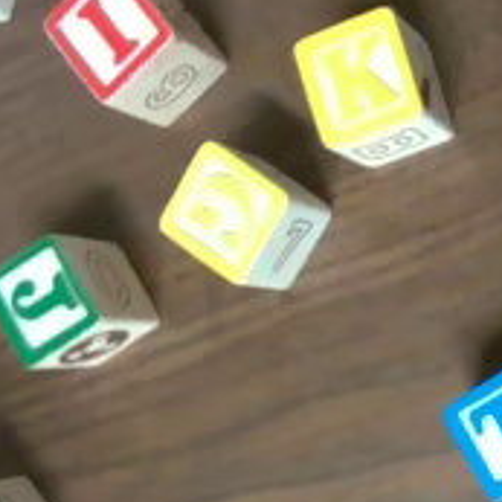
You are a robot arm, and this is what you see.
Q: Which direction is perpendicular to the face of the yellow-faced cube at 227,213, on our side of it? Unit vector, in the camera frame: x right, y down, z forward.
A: (-0.46, -0.03, -0.89)
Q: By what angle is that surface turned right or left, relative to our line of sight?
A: 29 degrees left.
